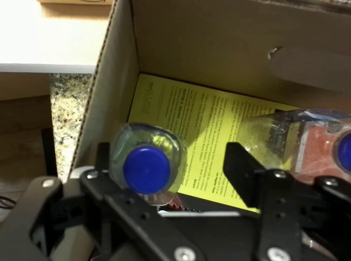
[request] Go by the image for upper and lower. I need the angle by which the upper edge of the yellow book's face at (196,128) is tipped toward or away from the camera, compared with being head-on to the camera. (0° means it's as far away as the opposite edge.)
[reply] 2 deg away from the camera
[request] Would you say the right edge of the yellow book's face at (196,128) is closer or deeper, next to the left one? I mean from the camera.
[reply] Deeper
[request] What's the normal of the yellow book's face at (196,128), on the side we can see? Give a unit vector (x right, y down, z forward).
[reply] x=0.11, y=-0.03, z=-0.99
